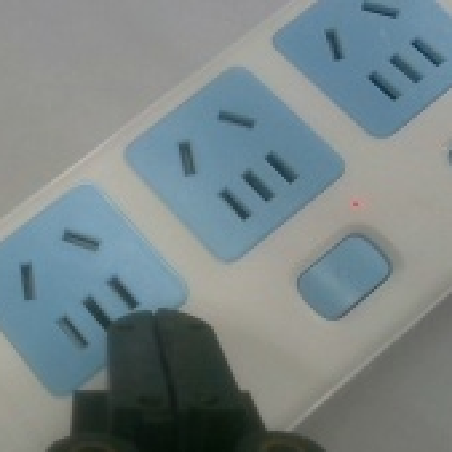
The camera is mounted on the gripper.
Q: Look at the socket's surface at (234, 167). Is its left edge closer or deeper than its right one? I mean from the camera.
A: closer
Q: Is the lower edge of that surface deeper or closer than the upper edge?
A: closer
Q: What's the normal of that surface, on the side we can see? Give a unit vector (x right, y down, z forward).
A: [0.12, -0.40, -0.91]
